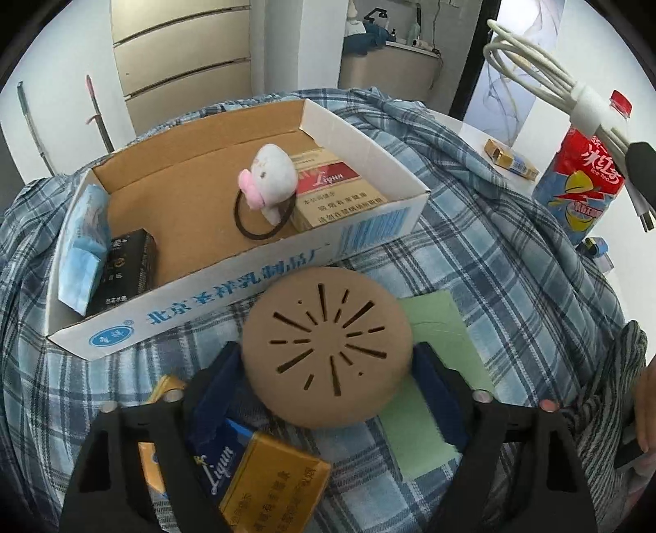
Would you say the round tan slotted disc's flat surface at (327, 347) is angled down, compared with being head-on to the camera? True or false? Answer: False.
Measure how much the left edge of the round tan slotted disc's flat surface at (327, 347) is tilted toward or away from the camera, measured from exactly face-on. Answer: 0°.
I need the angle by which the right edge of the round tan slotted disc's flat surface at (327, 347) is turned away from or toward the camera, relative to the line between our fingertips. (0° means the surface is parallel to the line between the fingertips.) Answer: 0°.
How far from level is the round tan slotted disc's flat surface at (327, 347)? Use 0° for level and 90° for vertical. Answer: 6°.
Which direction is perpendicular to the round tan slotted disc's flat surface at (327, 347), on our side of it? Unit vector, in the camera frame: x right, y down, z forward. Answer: (0.01, -0.62, -0.79)
